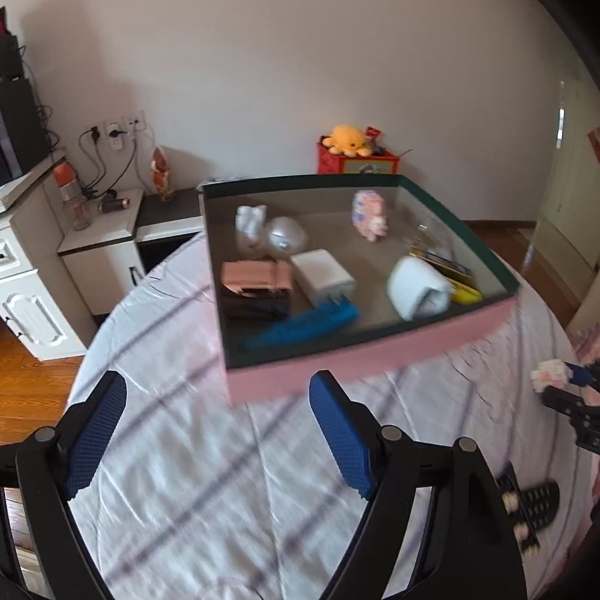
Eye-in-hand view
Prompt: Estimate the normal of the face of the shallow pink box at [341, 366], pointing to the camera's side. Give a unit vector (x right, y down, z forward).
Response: x=0.30, y=0.67, z=-0.68

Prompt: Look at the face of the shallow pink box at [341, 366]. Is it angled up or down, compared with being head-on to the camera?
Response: Down.

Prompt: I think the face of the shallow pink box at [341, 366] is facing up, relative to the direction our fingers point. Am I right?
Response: No.

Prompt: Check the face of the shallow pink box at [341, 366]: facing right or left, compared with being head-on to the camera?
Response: Right.

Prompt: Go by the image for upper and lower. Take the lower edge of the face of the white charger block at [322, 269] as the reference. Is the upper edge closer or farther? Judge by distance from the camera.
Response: Farther.

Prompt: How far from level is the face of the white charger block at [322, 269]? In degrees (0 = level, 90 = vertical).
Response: 3°.

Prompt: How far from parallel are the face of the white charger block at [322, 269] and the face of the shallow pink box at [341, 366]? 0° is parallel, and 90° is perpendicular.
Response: 89°.

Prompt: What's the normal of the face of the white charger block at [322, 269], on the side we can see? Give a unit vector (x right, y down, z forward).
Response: x=0.05, y=-0.71, z=-0.70

